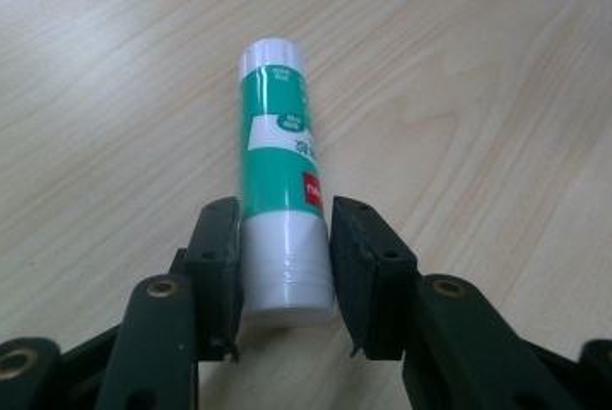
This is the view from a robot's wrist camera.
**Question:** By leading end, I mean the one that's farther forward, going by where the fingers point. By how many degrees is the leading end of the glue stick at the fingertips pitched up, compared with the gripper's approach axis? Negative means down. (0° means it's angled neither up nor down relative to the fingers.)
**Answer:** 45

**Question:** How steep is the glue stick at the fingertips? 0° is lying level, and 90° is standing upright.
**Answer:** 0 deg.

